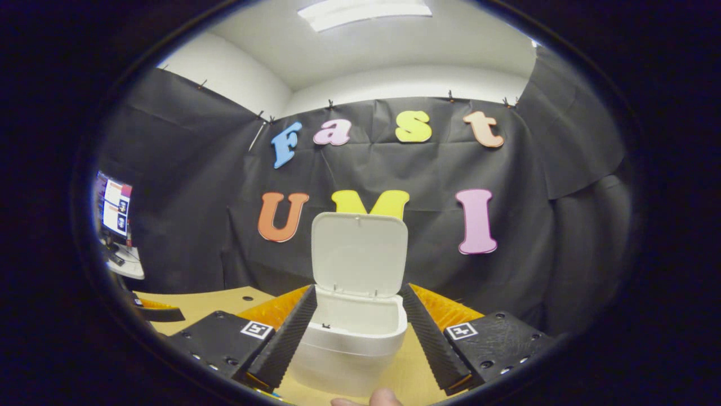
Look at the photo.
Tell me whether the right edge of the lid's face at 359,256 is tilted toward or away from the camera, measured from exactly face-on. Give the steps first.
Normal (right, down, forward): (-0.20, -0.15, -0.97)
Result: Toward the camera.
